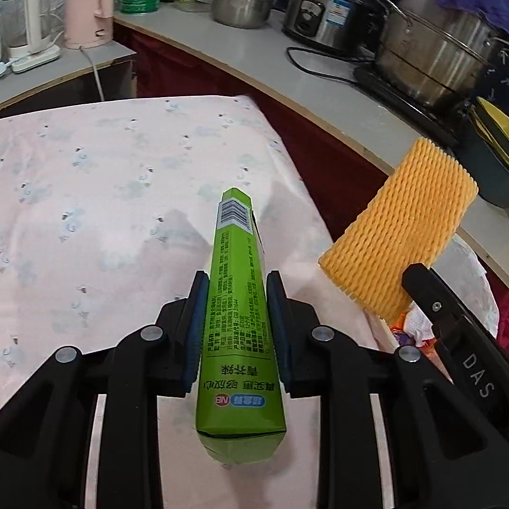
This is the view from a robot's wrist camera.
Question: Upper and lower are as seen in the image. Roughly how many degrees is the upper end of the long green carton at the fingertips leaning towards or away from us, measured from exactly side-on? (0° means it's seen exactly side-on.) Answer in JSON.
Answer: {"direction": "away", "degrees": 49}

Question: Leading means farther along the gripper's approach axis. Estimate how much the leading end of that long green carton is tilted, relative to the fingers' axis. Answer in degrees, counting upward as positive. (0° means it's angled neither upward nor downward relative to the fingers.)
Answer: 13

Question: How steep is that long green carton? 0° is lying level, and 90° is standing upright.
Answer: 22 degrees

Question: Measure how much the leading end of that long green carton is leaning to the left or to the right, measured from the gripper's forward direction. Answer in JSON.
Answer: {"direction": "none", "degrees": 0}

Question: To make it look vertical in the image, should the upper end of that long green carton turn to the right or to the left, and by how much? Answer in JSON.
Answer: {"turn": "none", "degrees": 0}

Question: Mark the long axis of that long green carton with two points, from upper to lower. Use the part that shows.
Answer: (237, 187) and (238, 461)

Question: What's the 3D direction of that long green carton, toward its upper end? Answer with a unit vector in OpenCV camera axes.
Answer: (-0.05, -0.62, 0.78)

